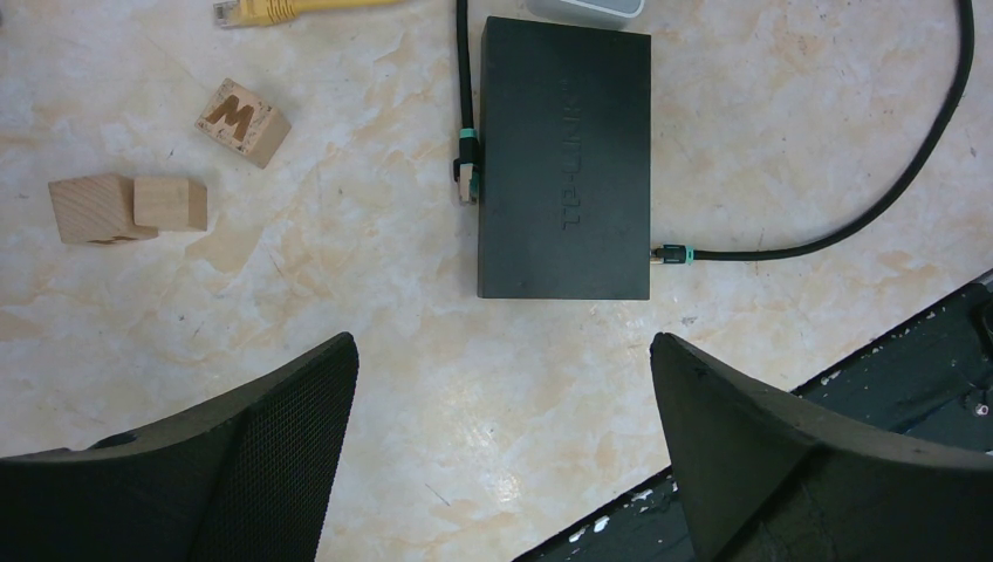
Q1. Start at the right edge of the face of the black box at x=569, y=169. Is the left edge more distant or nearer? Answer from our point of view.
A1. nearer

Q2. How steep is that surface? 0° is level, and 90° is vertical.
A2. 1°

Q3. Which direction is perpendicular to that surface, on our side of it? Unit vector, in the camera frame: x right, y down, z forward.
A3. [0.17, -0.01, -0.98]

